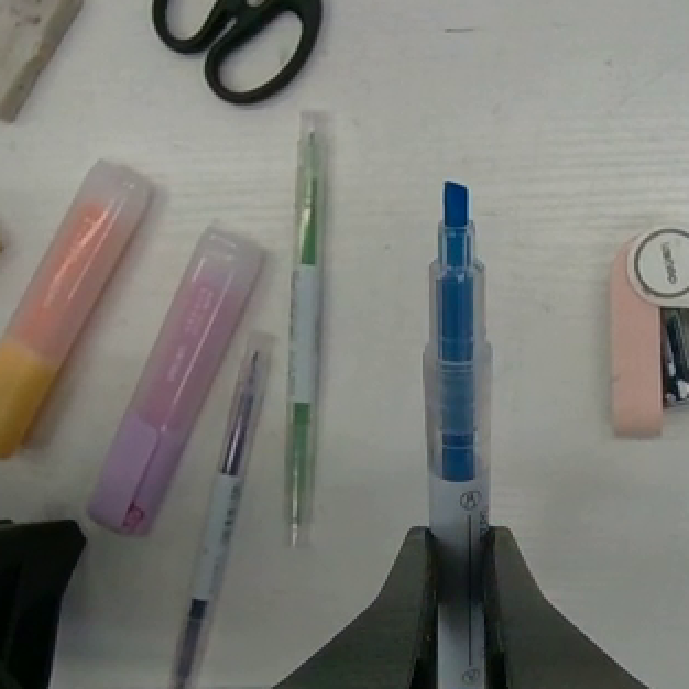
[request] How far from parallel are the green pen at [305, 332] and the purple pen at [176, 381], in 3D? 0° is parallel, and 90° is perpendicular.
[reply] 21°
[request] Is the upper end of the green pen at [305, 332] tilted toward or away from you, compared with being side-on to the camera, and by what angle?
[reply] 1° toward
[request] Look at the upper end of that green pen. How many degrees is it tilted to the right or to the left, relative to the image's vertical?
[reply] 2° right
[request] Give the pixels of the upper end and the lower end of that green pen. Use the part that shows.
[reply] [313, 113] and [298, 542]
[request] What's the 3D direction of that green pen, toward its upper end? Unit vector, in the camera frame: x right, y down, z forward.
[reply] x=0.05, y=-1.00, z=-0.03
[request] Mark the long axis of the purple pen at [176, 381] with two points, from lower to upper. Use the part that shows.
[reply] [114, 529] and [237, 236]
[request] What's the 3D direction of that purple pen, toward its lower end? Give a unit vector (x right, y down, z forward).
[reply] x=-0.41, y=0.91, z=0.05
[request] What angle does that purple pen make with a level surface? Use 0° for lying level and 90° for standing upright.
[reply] 4°
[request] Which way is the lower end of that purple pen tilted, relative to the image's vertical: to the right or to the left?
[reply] left
